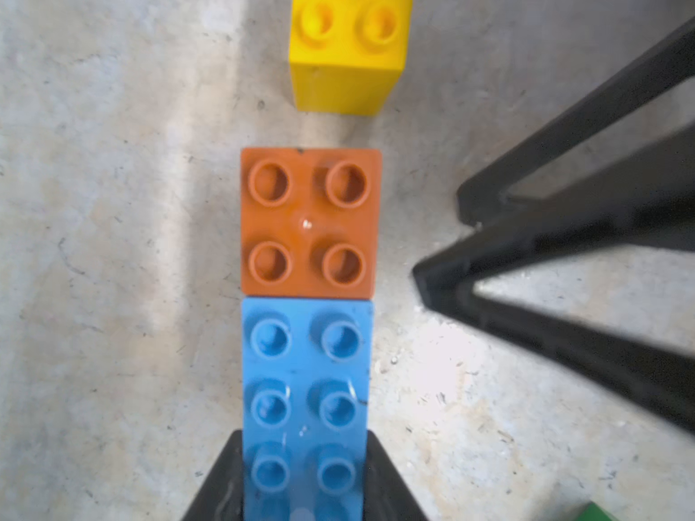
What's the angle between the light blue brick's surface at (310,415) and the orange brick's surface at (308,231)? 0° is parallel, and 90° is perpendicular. 1 degree
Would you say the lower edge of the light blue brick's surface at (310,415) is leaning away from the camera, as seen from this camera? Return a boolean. True
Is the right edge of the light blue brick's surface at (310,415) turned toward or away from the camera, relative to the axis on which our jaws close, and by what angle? Toward by 1 degree
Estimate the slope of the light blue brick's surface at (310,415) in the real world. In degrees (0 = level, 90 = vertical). 3 degrees
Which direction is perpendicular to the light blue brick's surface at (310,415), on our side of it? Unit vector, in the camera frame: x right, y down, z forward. x=0.16, y=0.10, z=-0.98
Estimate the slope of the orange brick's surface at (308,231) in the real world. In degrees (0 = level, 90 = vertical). 4 degrees
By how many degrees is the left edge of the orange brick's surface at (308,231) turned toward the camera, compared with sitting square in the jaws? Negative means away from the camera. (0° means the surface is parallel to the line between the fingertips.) -2
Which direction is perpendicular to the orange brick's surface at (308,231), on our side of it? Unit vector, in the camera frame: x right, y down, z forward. x=0.16, y=0.08, z=-0.98
